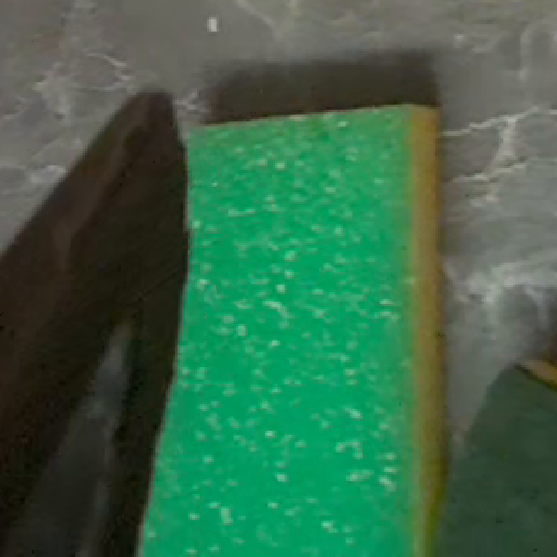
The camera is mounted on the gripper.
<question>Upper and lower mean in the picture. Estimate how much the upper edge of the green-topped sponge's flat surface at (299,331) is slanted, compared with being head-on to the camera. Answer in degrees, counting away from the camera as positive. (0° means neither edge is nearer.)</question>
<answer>-5</answer>
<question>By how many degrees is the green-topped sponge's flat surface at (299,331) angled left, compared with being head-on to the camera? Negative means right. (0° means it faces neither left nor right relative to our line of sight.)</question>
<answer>27</answer>
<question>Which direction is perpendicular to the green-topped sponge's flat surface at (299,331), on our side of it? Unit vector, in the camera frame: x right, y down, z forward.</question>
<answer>(-0.46, 0.05, -0.88)</answer>
